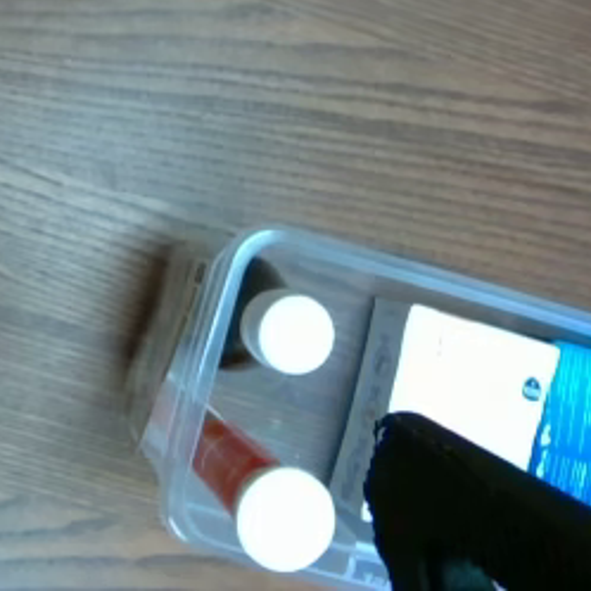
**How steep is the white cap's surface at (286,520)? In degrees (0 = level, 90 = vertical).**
2 degrees

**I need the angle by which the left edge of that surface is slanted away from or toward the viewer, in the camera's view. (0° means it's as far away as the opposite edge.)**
toward by 24 degrees

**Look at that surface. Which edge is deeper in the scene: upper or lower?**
lower

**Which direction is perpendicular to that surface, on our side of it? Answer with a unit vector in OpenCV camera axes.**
(0.41, 0.12, -0.90)

